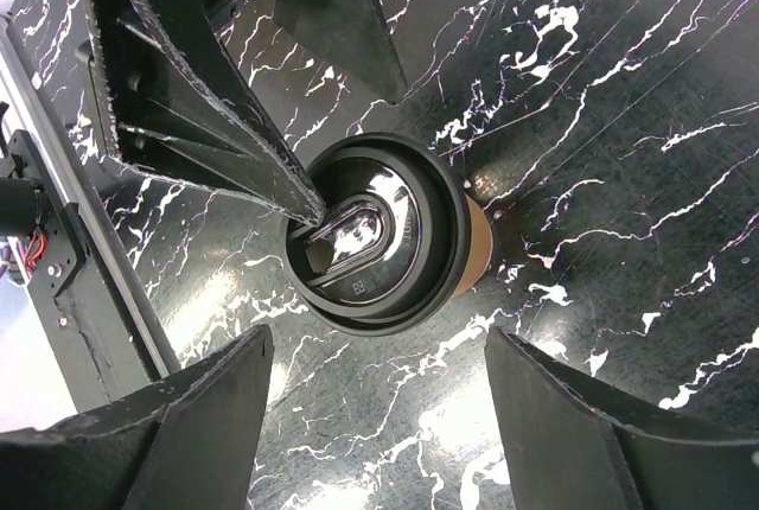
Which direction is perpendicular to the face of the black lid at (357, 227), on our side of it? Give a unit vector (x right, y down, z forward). x=-0.46, y=0.02, z=-0.89
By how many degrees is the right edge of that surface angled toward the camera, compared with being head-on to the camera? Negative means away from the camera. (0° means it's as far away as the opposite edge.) 30
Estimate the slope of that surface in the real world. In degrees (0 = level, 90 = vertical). 4°
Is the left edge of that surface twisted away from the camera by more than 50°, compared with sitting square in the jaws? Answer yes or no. No
